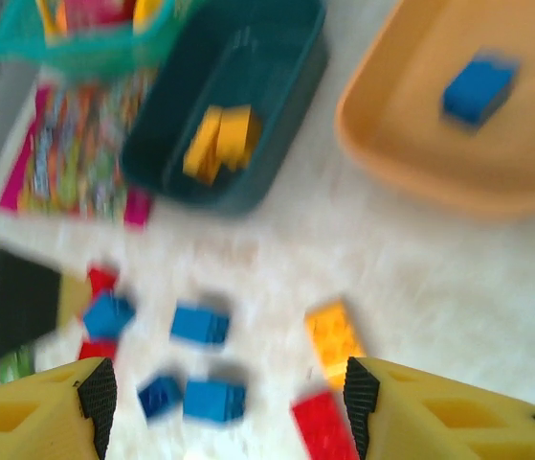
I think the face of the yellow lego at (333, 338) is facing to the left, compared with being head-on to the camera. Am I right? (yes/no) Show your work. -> Normal (right, down, forward): (-0.40, -0.36, -0.85)
Result: Yes
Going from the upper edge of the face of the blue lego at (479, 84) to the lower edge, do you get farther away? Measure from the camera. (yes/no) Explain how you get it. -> Normal (right, down, forward): (-0.37, -0.32, -0.87)
Result: No
